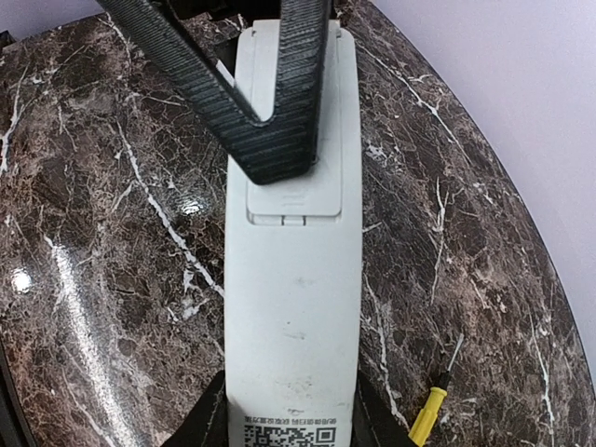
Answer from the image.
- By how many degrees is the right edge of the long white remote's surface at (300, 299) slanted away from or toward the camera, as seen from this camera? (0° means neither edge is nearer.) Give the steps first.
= Normal (right, down, forward): [0.03, -0.11, -0.99]
Result: Away from the camera by 2 deg
